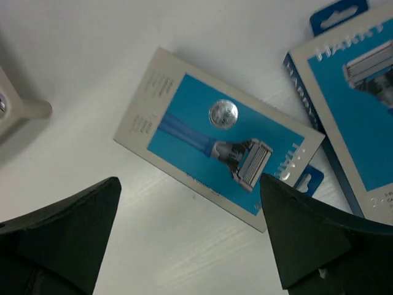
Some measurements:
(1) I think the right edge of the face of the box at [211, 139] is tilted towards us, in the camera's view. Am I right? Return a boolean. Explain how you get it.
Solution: Normal (right, down, forward): (-0.21, 0.05, -0.98)
Result: true
